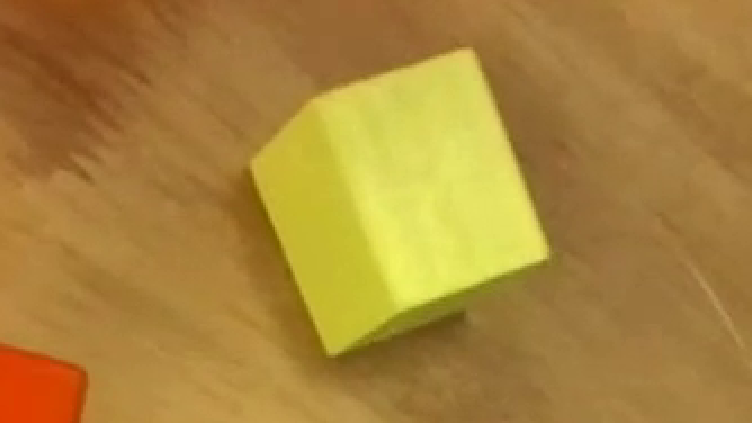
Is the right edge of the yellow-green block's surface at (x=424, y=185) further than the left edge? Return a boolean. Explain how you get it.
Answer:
Normal (right, down, forward): [0.27, -0.29, -0.92]
Result: true
